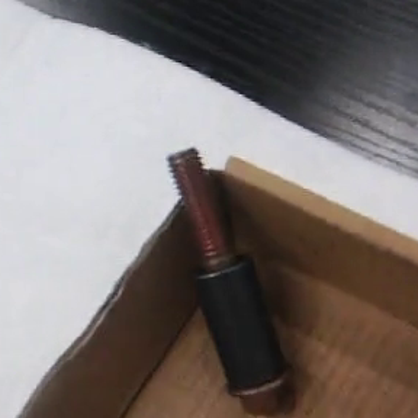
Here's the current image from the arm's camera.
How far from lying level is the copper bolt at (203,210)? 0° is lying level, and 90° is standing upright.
44°.

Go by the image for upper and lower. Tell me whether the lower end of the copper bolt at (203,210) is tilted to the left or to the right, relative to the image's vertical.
To the right.

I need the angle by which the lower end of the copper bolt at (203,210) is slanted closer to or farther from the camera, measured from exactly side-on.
Farther from the camera by 16°.

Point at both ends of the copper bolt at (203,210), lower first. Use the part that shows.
(222,268) and (183,150)

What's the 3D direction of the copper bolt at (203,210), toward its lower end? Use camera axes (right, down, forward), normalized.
x=0.29, y=0.92, z=0.27

